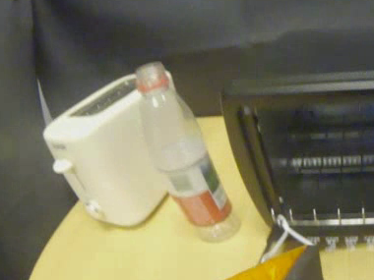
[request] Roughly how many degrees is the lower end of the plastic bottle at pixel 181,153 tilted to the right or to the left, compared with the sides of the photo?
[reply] 23° right.
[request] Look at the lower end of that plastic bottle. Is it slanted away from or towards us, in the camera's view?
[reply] Away.
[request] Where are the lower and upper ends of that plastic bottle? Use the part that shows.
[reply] 226,239 and 150,63
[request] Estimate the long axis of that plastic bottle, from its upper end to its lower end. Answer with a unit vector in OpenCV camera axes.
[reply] (0.32, 0.89, 0.32)
